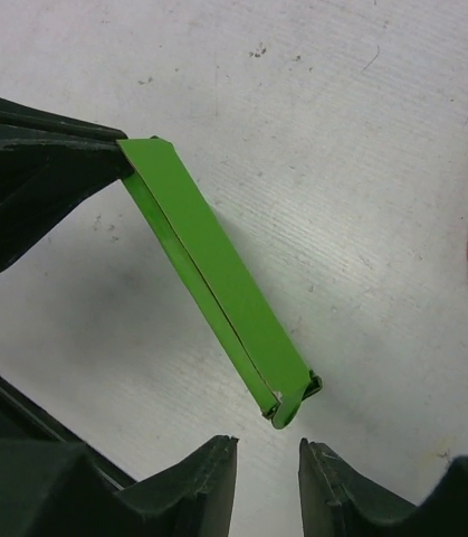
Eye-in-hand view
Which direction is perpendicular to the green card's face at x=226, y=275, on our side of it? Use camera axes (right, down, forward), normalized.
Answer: [0.45, -0.42, -0.79]
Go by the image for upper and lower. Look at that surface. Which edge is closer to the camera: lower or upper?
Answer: Lower
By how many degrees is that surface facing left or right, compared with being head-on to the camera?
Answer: 28 degrees right
